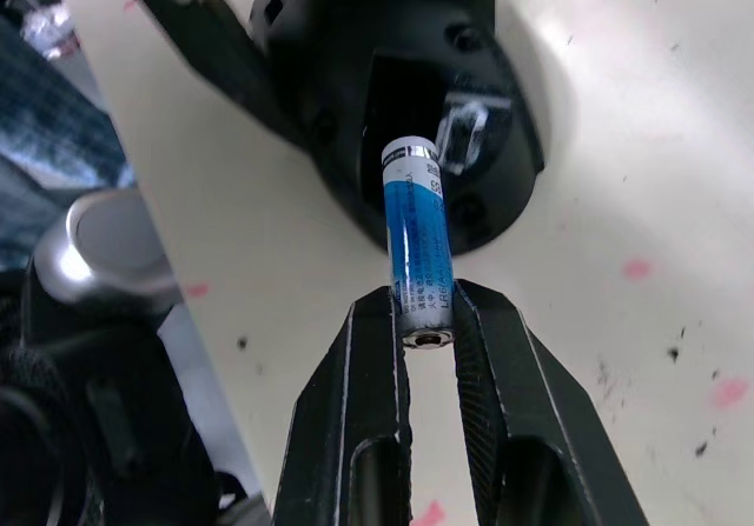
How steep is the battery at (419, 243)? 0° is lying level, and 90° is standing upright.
17 degrees
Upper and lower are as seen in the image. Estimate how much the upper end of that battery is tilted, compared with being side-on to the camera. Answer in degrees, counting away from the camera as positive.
29
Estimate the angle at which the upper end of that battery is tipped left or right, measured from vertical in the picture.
5 degrees left
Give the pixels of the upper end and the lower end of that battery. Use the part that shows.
(409, 136) and (428, 348)
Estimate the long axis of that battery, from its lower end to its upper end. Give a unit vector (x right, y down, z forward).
(-0.04, -0.90, 0.44)
